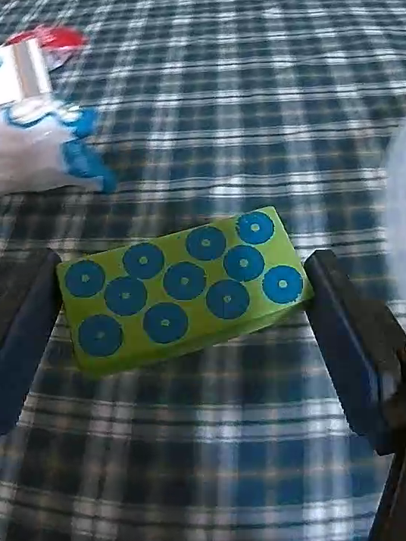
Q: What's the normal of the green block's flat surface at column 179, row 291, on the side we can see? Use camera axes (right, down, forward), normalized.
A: (0.04, -0.32, -0.94)
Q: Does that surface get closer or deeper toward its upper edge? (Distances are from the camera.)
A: Deeper
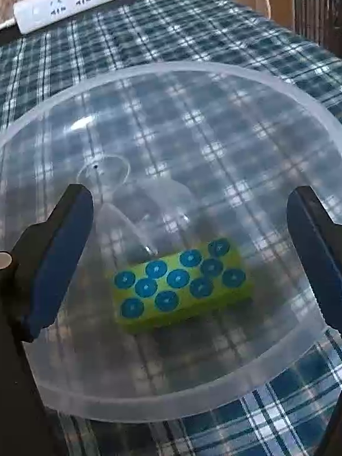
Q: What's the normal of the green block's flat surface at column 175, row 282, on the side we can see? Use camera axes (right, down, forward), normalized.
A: (-0.19, -0.54, -0.82)
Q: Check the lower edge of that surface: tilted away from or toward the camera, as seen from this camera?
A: Toward
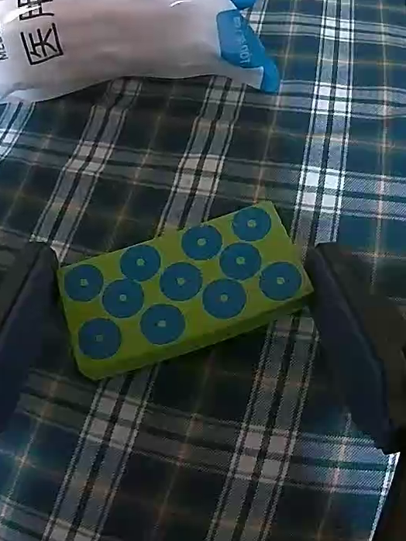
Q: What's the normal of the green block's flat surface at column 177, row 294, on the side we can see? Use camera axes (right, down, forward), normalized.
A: (-0.06, -0.36, -0.93)
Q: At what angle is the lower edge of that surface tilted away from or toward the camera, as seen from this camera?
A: 18 deg toward
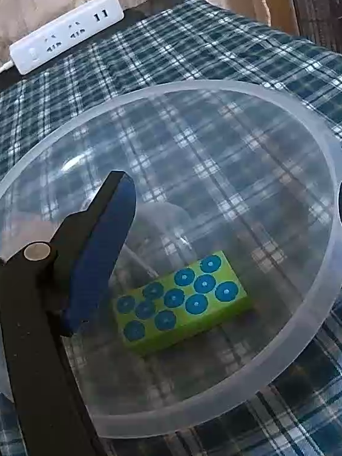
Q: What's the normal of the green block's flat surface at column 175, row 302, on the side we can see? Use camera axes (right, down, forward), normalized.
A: (-0.37, -0.55, -0.75)
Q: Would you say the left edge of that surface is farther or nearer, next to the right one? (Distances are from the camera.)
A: Farther
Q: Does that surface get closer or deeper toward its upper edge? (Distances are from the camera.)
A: Deeper
